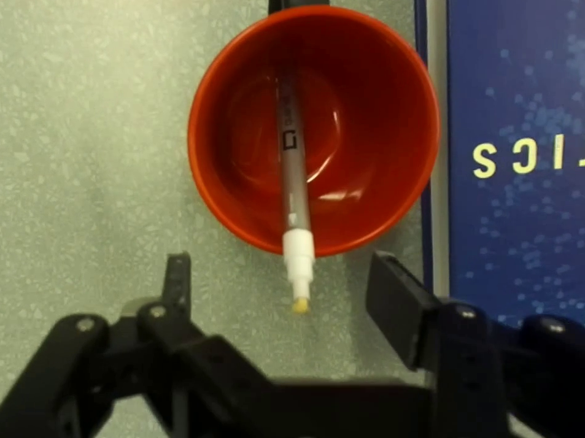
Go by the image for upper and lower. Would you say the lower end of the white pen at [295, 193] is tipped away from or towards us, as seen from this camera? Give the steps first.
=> Ends: lower [302, 313]; upper [287, 70]
Axis, upper to lower (right, down, forward): [0.05, 0.82, -0.57]
Result: towards
